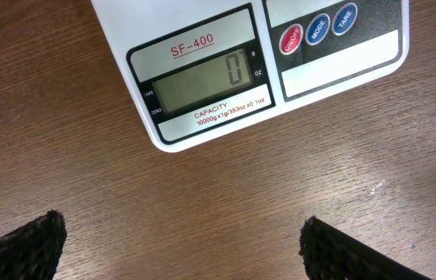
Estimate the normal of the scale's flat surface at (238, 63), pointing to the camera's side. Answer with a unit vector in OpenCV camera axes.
[0.18, 0.34, -0.92]

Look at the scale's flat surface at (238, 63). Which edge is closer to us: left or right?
Left

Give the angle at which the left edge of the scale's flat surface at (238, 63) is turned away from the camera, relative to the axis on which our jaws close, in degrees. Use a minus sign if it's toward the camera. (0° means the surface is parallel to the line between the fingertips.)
-4

